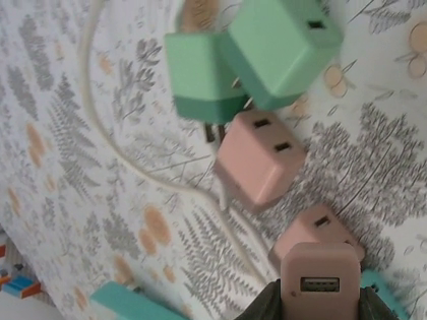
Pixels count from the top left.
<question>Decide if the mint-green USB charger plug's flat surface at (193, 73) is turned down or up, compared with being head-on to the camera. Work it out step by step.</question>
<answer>Normal (right, down, forward): (-0.78, 0.24, -0.58)
Result: Down</answer>
